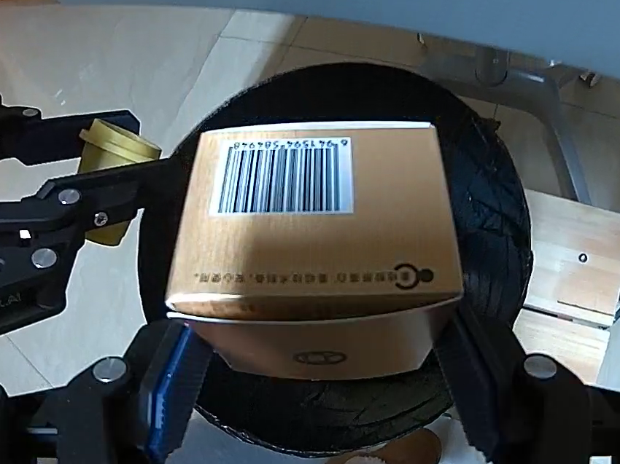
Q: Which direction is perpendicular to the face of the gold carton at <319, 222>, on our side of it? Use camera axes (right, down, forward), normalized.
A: x=-0.07, y=-0.49, z=-0.87
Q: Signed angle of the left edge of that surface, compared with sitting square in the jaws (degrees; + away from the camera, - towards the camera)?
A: 2
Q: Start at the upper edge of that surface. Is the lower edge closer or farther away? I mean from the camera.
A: closer
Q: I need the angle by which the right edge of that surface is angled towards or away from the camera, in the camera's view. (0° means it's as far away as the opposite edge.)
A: 3 degrees towards the camera
